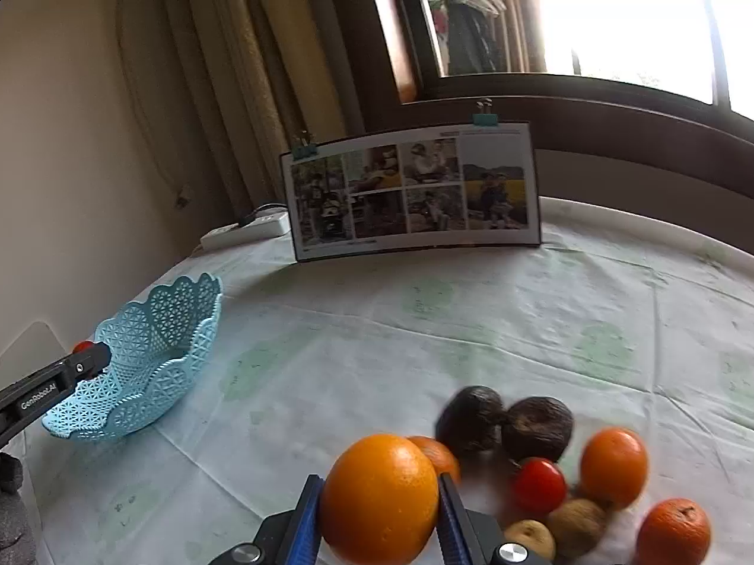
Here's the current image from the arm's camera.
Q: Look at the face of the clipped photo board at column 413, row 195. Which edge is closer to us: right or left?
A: Right
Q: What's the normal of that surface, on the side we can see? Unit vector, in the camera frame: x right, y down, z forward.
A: (-0.27, 0.20, -0.94)
